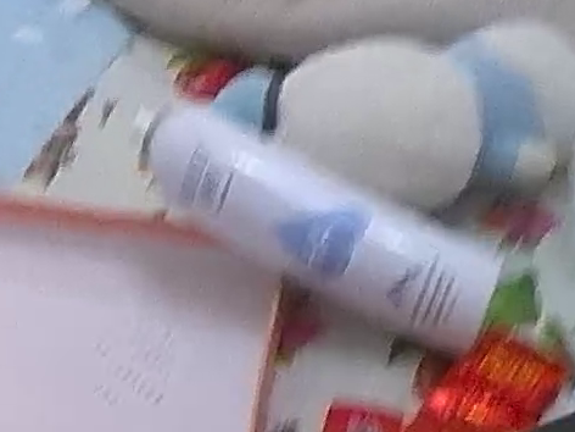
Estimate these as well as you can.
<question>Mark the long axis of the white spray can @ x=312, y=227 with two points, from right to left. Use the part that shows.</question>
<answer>x=489, y=319 and x=143, y=125</answer>
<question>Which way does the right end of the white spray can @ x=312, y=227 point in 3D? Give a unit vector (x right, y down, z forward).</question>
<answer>[0.88, 0.44, -0.19]</answer>
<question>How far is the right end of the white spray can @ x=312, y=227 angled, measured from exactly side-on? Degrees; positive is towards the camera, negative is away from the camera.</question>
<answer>10</answer>
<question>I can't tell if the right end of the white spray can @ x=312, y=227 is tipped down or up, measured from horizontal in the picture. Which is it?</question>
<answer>Down</answer>
